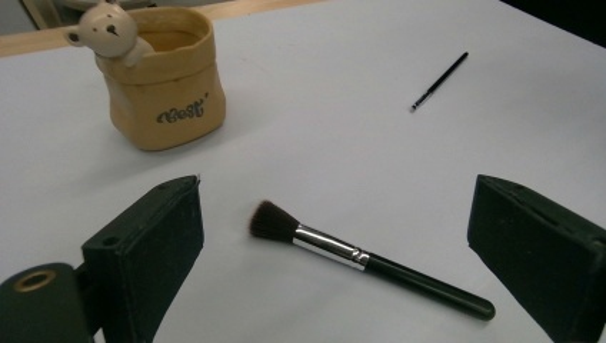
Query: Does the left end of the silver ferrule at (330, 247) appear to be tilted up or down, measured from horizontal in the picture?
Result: Up
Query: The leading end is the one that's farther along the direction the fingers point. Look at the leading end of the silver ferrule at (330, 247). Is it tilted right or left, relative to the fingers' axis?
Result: Left
